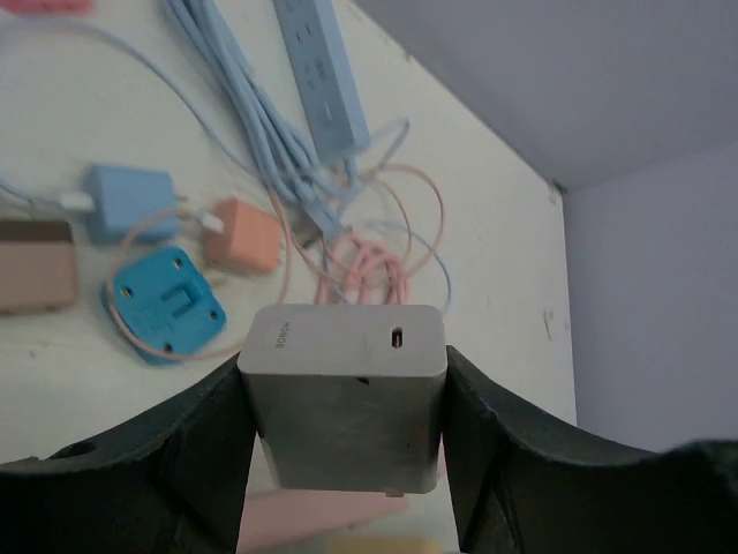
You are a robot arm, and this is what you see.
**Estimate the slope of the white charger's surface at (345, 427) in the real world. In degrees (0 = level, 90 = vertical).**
66°

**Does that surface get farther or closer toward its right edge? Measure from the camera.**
Closer

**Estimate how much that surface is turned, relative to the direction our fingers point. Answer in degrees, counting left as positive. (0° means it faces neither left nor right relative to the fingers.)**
5

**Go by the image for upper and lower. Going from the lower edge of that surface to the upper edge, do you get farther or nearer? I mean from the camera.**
Nearer

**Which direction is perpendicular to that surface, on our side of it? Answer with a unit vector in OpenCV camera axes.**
[-0.09, 0.56, -0.82]

